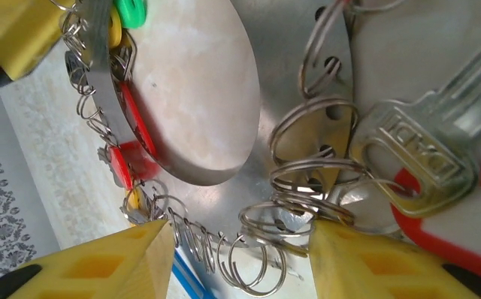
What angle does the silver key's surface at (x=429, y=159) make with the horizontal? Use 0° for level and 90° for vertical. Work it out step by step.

Normal (right, down, forward): x=-0.74, y=0.15, z=-0.65
Up: x=-0.69, y=0.35, z=-0.64
Result: 12°

